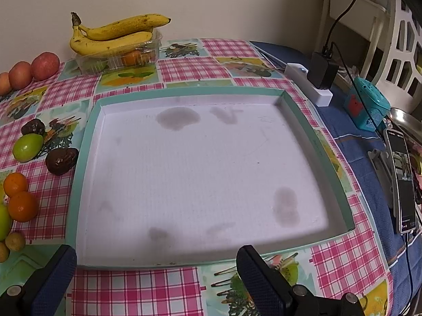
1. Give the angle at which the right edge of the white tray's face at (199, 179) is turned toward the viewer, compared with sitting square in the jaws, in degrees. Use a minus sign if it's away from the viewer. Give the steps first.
Normal (right, down, forward): [0.10, -0.62, -0.78]
Line between the fingertips: [0.96, 0.02, 0.26]
Result: 7
